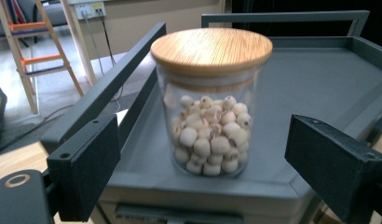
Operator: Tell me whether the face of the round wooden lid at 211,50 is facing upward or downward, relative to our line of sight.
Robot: up
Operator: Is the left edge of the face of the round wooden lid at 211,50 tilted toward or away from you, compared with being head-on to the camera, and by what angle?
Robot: 0°
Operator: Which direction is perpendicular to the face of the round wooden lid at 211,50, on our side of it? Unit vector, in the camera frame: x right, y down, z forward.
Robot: x=-0.04, y=-0.81, z=-0.58
